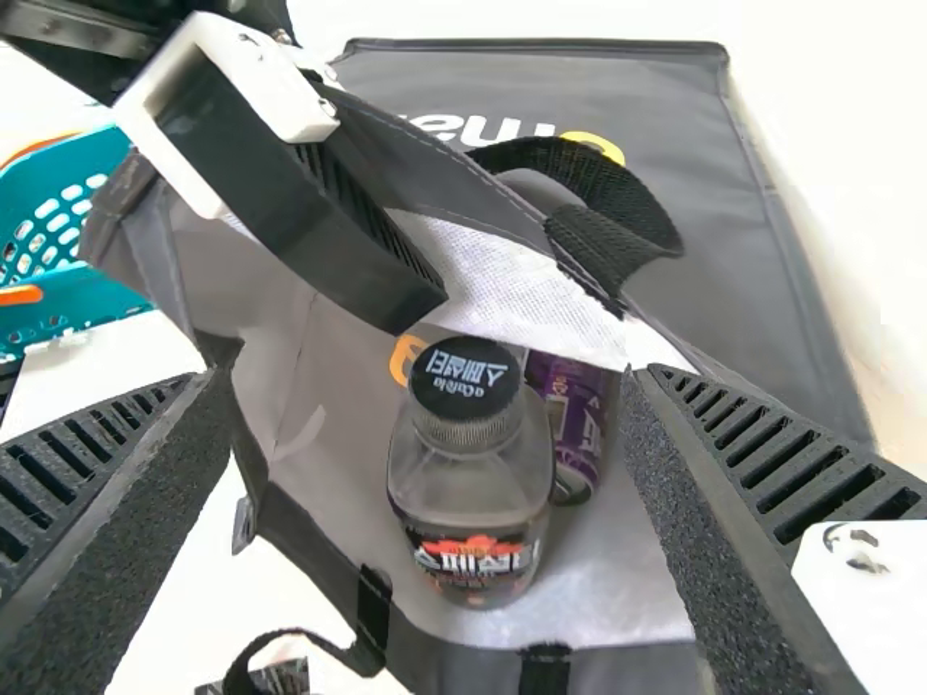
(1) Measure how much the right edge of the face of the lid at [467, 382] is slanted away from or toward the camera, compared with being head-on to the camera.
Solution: 7 degrees toward the camera.
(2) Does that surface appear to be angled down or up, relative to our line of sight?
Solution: Up.
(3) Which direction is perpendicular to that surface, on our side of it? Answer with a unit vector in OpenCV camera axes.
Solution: (-0.12, -0.45, -0.88)
